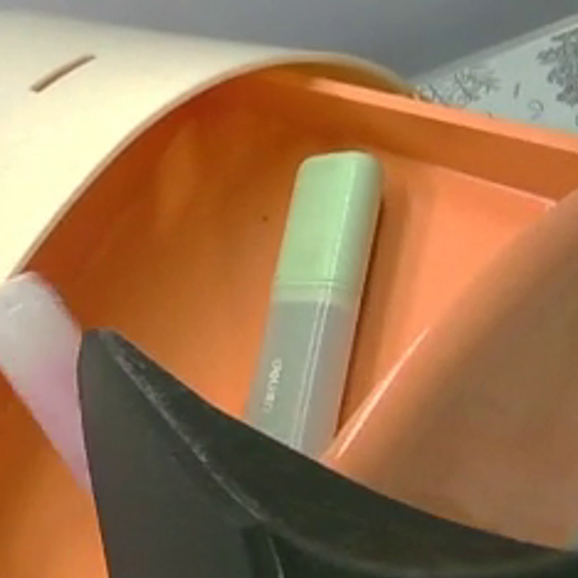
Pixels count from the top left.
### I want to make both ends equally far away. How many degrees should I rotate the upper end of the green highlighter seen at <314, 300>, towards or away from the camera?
turn it towards the camera by 23 degrees

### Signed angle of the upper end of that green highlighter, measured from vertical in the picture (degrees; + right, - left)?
10

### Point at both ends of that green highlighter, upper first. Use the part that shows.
<342, 150> and <286, 449>

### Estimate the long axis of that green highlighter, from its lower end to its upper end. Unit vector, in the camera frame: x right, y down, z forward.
(0.18, -0.90, 0.39)

